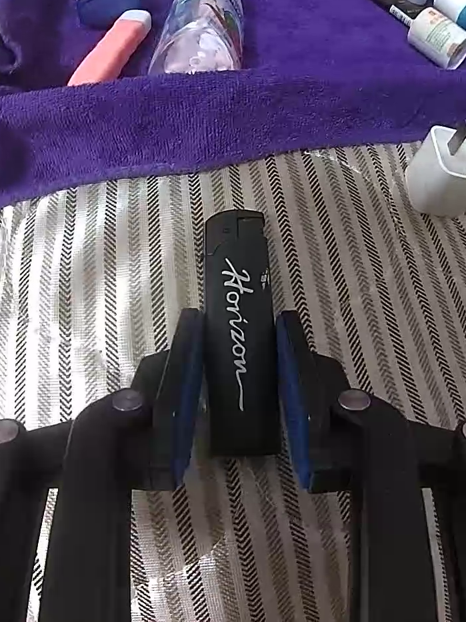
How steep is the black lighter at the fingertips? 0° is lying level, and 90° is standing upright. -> 3°.
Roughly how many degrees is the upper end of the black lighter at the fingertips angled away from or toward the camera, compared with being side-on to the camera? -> Away by 13°.
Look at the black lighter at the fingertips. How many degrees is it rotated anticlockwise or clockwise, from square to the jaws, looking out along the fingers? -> Anticlockwise by 5°.
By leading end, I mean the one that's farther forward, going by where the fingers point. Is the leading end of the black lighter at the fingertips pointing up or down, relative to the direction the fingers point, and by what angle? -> Up by 47°.
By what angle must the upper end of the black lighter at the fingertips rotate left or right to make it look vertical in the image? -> Turn it right by 4°.
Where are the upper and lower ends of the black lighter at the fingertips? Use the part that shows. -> (231, 210) and (247, 456)
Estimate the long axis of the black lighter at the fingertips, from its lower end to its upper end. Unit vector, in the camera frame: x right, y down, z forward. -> (-0.06, -0.97, 0.25)
